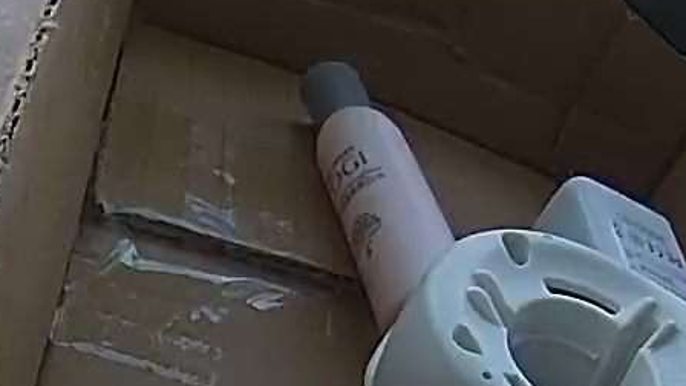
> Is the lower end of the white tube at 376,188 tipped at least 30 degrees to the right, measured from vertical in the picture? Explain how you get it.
Ends: lower 420,318; upper 325,61
Result: No.
